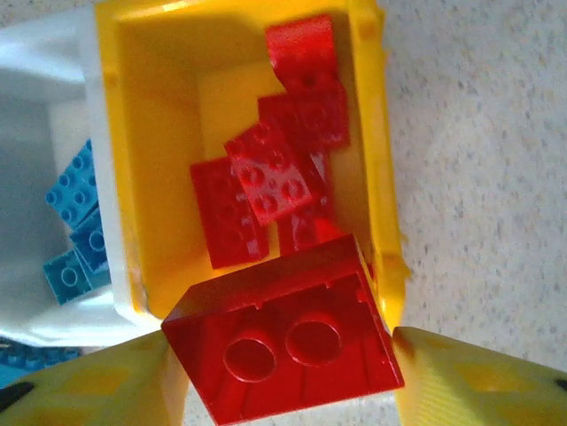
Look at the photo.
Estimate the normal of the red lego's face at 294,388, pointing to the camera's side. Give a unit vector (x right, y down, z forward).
x=-0.06, y=0.17, z=-0.98
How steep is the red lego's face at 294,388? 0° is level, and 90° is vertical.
10°
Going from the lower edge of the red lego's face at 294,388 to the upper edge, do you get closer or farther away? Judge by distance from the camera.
Closer
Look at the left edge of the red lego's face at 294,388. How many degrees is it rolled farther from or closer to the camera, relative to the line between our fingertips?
Farther by 3°
